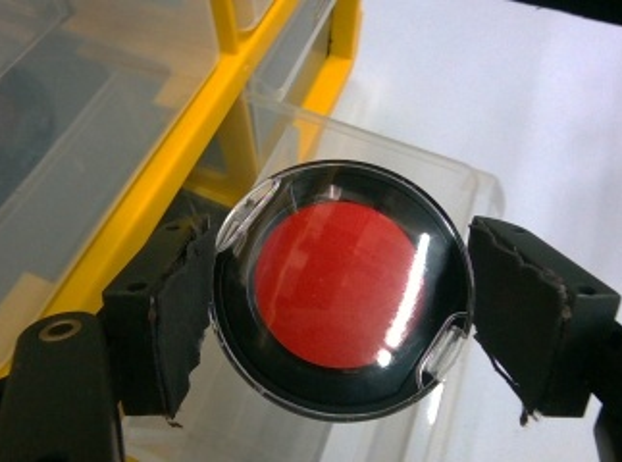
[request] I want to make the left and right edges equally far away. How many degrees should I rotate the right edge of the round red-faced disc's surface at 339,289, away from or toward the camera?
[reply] Turn it toward the camera by 5 degrees.
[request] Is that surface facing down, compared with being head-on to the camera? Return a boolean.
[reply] False
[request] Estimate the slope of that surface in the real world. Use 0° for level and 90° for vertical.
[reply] 6 degrees.
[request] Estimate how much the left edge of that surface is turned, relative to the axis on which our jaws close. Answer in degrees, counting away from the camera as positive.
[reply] 0
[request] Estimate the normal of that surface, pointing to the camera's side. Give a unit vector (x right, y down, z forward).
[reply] x=0.02, y=-0.35, z=-0.94
